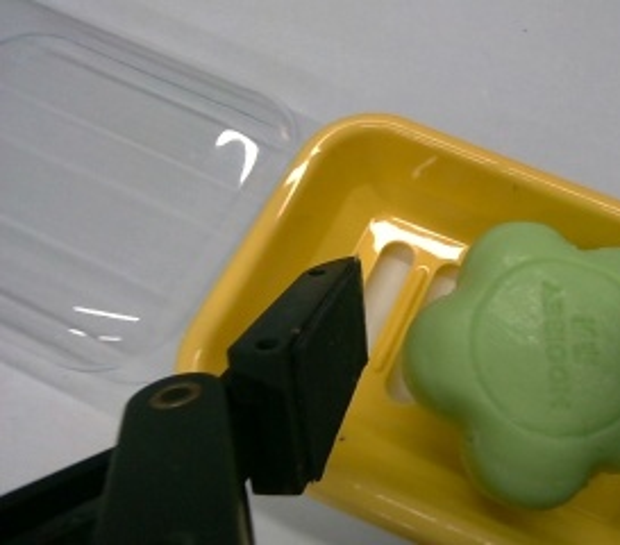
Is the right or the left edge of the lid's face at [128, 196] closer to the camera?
Right
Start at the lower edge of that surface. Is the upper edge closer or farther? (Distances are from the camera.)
Farther
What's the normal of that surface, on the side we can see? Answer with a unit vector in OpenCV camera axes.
(-0.24, -0.34, -0.91)
